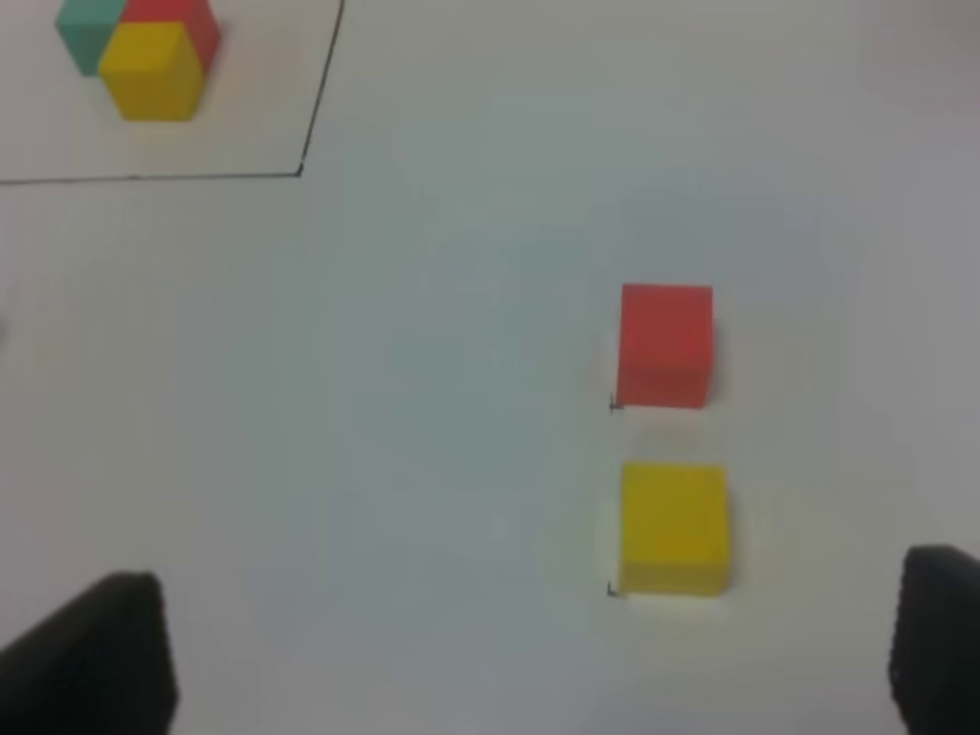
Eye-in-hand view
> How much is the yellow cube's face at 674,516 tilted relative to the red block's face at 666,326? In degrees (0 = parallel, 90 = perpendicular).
1°
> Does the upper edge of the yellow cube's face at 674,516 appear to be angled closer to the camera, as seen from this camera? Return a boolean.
false
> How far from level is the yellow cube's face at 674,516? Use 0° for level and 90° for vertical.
2°
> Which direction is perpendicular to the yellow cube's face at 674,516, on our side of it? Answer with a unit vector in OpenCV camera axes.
[-0.06, -0.52, -0.85]
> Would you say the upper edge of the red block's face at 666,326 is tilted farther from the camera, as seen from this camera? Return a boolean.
true
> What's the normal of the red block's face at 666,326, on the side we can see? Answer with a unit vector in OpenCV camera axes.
[-0.06, -0.51, -0.86]
